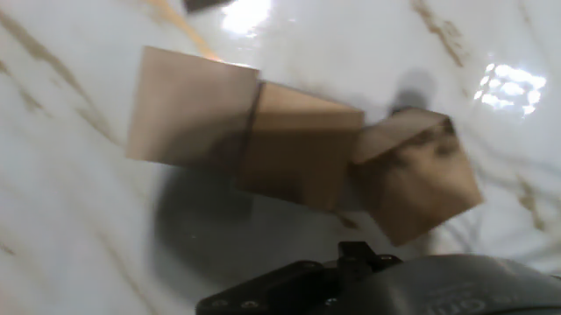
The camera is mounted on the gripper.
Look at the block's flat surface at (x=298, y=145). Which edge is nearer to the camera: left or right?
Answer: the left edge
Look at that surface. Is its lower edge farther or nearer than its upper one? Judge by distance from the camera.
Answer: farther
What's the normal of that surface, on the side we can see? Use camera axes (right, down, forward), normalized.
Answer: x=0.10, y=0.21, z=-0.97
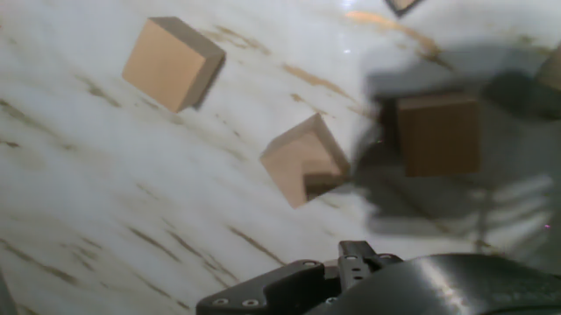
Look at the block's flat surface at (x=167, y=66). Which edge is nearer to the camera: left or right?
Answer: the right edge
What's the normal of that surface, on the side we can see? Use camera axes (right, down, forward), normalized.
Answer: x=-0.20, y=0.32, z=-0.93
